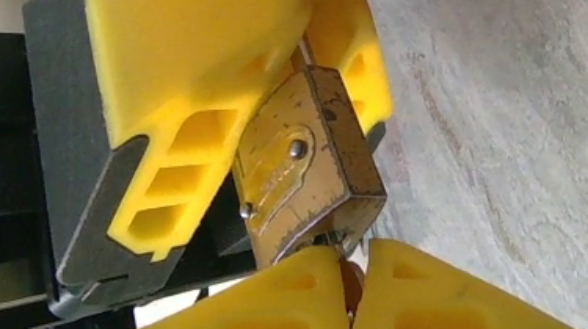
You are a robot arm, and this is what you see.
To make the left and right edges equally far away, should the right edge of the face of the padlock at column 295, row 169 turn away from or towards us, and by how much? turn it 49° away from us
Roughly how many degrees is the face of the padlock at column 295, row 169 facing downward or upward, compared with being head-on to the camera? 1° up
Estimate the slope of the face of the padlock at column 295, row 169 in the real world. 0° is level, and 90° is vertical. 38°
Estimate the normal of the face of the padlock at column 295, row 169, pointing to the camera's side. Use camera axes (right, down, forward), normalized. [-0.75, -0.02, -0.66]
